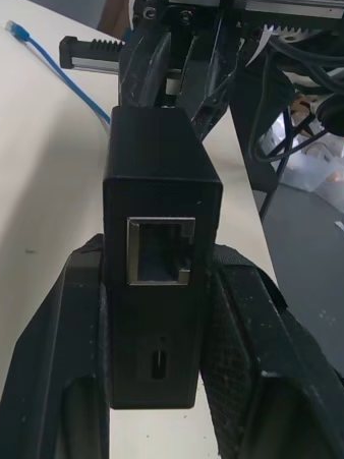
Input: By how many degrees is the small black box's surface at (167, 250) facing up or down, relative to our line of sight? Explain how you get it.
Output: Normal (right, down, forward): x=0.13, y=0.29, z=-0.95
Result: 20° down
